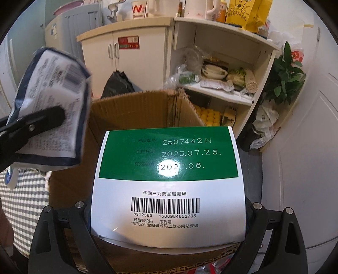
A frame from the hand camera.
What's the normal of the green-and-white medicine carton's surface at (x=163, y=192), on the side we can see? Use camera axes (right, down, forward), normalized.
[-0.07, -0.50, -0.86]
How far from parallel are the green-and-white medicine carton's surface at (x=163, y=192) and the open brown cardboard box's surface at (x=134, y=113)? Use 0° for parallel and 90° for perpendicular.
79°
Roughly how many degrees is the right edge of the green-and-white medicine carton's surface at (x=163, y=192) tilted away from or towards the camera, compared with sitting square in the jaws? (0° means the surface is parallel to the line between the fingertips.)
4° towards the camera
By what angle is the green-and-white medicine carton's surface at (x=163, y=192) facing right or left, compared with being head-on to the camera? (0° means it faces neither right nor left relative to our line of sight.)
6° left
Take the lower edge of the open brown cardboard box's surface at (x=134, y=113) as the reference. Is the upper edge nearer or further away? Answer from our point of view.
nearer
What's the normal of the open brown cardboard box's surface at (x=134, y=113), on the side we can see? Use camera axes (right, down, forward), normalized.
[0.24, 0.71, -0.66]
